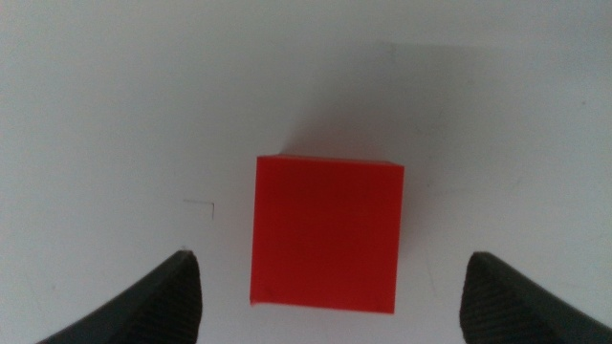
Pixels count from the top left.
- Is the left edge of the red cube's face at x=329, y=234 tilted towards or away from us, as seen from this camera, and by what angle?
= 0°
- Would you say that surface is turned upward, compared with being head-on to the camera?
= no
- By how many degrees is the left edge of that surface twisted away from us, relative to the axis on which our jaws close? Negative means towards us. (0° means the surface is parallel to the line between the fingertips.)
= 3
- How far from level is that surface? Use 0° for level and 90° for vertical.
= 1°
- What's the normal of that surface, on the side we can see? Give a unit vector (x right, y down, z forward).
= [-0.06, 0.09, -0.99]
